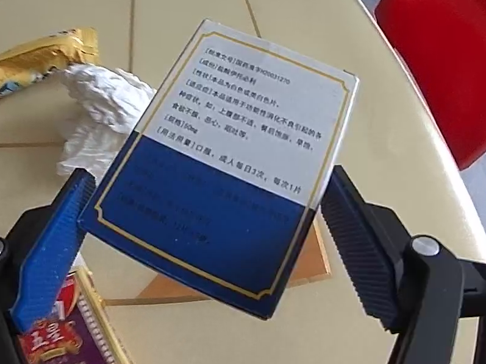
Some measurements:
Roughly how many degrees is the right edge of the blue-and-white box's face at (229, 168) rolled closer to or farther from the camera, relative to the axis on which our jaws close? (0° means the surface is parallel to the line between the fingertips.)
2° closer
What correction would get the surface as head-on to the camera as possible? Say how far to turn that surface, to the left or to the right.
turn it 1° left
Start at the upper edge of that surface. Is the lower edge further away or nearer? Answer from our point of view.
nearer
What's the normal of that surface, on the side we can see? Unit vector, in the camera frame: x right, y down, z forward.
(0.06, -0.29, -0.96)
